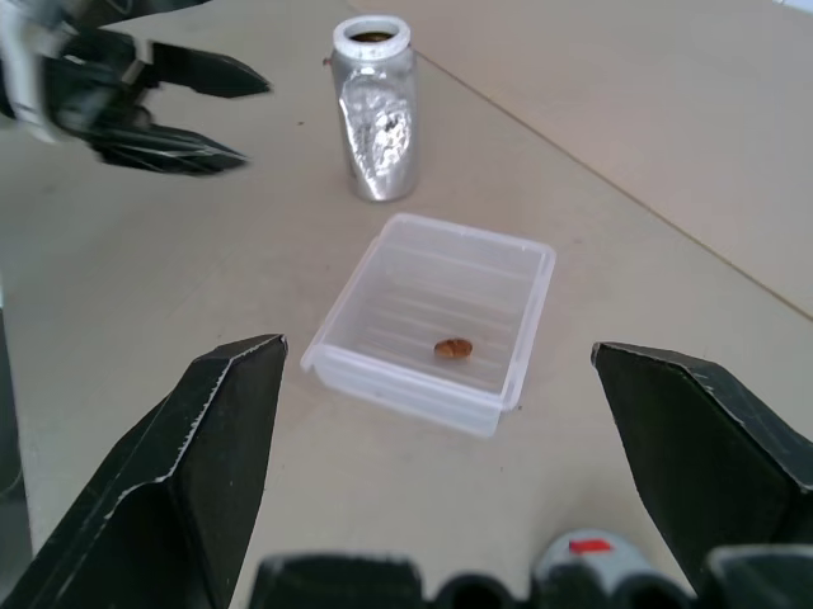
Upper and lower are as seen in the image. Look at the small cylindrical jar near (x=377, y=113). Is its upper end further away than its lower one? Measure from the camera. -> No
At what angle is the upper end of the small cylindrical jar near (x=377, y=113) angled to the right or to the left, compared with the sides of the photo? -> To the left by 6°
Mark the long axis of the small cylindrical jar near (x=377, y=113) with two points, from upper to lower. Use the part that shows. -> (x=367, y=15) and (x=386, y=201)
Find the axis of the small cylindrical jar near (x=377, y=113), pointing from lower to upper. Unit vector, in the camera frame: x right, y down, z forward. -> [-0.06, -0.71, -0.70]
